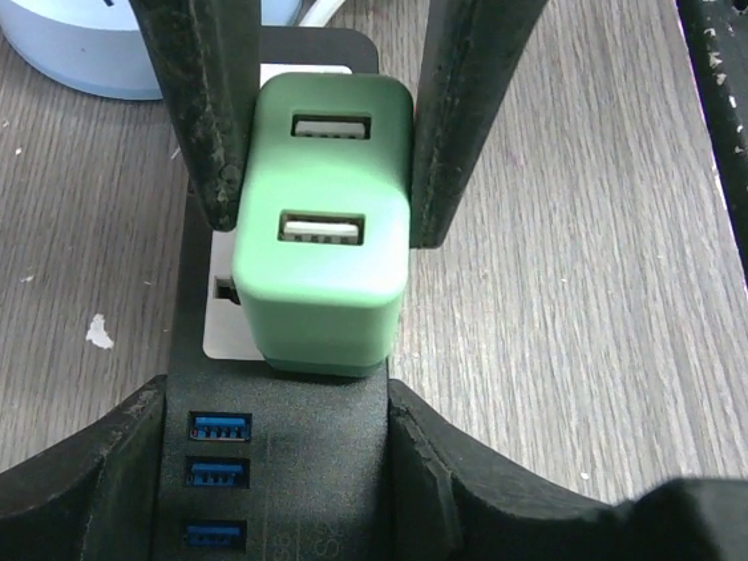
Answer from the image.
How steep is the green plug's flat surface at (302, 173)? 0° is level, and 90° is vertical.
7 degrees
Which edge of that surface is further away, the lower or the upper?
the upper edge
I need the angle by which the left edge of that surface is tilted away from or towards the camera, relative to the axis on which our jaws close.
away from the camera by 4 degrees
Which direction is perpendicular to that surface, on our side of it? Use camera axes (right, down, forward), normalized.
(0.07, -0.37, -0.93)
